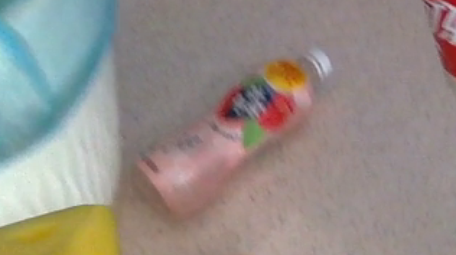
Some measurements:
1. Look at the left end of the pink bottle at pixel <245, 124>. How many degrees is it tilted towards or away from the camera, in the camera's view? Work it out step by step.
Ends: left <160, 198>; right <324, 53>
Axis, right to left (right, down, forward): [-0.71, 0.62, -0.33]
Result: 22 degrees towards
